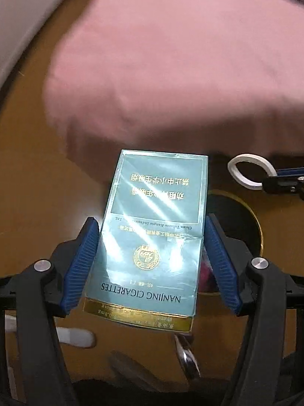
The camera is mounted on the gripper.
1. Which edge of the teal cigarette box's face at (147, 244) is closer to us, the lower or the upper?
lower
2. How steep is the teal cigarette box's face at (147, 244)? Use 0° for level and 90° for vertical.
9 deg
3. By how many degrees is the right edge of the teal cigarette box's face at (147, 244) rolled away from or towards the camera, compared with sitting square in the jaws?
towards by 7 deg
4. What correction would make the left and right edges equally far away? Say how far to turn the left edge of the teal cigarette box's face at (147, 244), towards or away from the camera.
turn it towards the camera by 7 deg
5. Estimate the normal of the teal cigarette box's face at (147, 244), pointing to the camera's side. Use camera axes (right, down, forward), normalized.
(-0.10, -0.40, -0.91)
